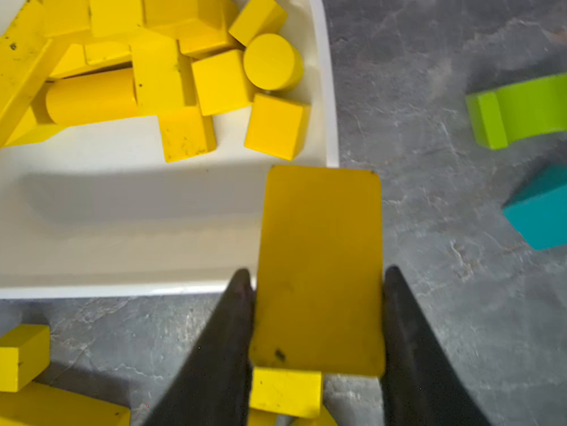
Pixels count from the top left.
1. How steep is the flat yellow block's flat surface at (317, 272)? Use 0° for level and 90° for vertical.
23°
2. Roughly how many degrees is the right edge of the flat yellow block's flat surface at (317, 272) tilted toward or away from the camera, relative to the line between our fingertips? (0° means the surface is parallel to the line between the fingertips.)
1° toward
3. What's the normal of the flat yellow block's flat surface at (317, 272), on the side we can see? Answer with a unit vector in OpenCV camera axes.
(-0.08, -0.13, -0.99)
